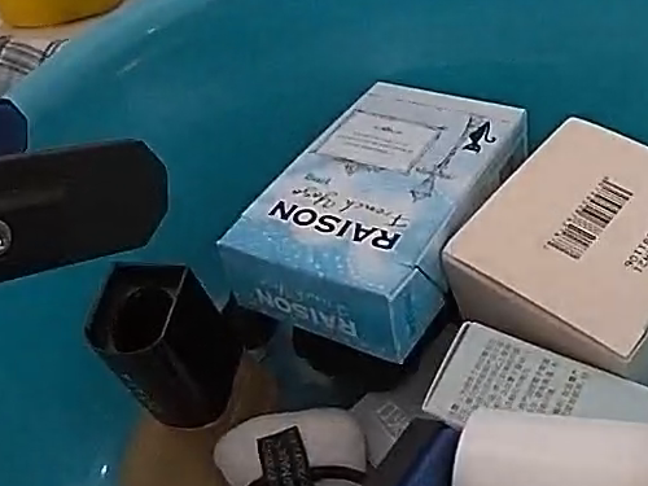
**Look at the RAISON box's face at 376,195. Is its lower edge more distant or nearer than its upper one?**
Nearer.

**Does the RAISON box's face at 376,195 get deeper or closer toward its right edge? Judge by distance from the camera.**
Closer.

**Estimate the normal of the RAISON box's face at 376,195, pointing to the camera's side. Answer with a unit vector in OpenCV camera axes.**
x=-0.19, y=-0.74, z=-0.64

